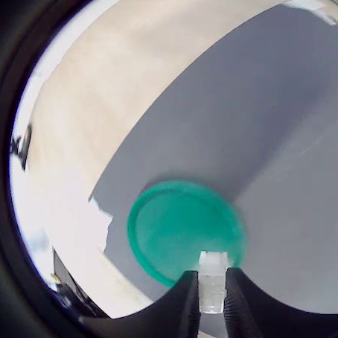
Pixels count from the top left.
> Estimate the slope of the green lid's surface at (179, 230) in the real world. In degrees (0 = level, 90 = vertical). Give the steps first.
Normal (right, down, forward): [-0.35, -0.04, -0.94]
Up: [-0.35, -0.06, -0.94]
Result: 1°
